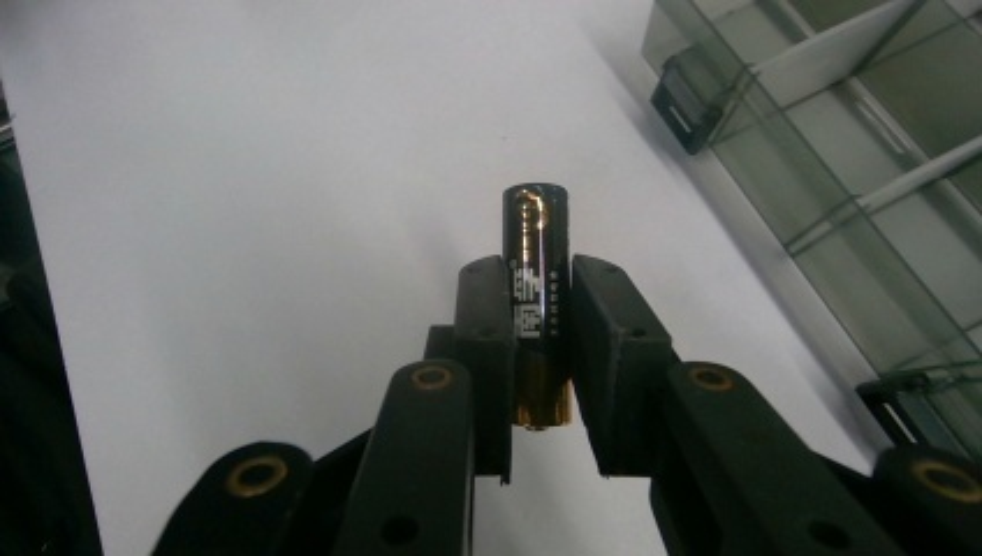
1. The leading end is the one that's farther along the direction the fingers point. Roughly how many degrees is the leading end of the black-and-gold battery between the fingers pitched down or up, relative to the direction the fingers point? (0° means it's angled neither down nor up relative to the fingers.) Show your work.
Ends: upper 534,183; lower 545,429
Axis, lower to upper (right, down, forward): (-0.02, -0.96, 0.27)
Fingers: (-0.01, -0.31, 0.95)
Result: Up by 56°.
